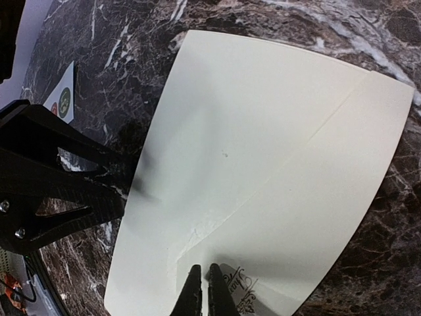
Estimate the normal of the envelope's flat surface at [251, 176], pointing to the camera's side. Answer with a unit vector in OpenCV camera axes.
(-0.53, -0.04, -0.85)
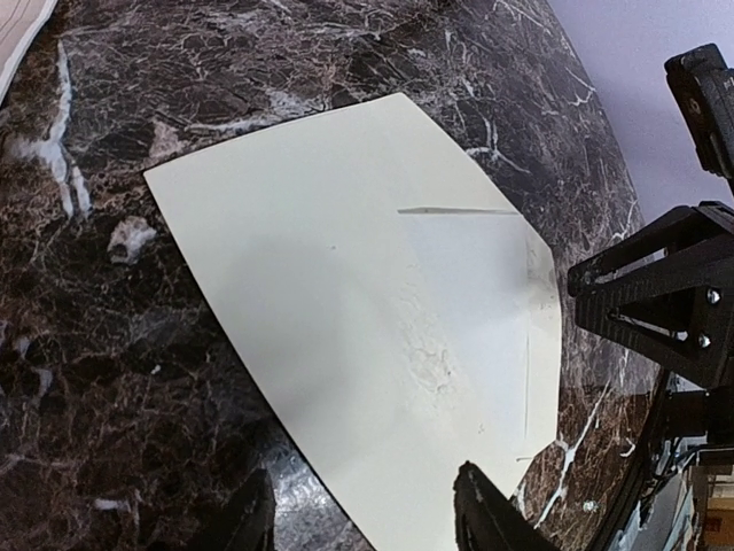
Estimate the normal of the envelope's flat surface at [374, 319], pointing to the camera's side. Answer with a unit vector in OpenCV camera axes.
(0.56, -0.18, -0.81)
